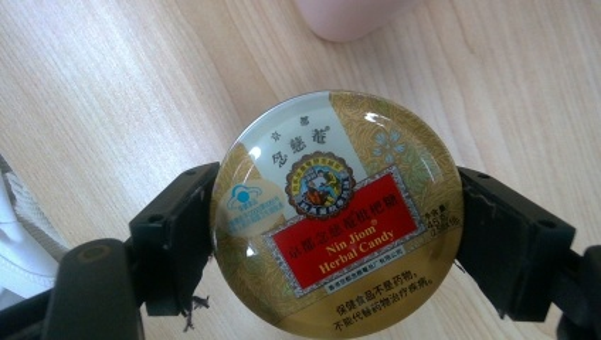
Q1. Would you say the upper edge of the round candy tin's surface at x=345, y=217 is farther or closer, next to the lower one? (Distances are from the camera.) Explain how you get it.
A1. Normal (right, down, forward): x=0.05, y=0.14, z=-0.99
Result: Closer

